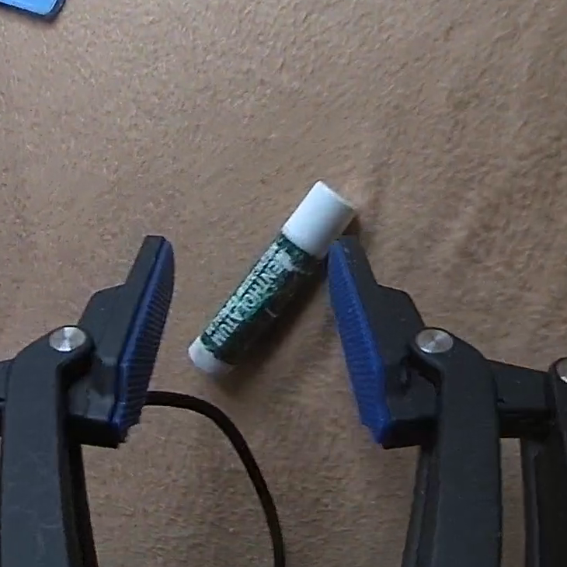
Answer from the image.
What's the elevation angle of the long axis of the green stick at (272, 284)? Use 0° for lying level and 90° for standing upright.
4°
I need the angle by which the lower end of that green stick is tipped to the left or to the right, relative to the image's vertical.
38° left
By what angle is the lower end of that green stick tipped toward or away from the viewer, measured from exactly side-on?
13° away
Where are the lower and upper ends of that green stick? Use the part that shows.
(202, 371) and (340, 193)
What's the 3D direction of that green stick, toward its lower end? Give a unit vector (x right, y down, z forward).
[-0.59, 0.78, 0.20]
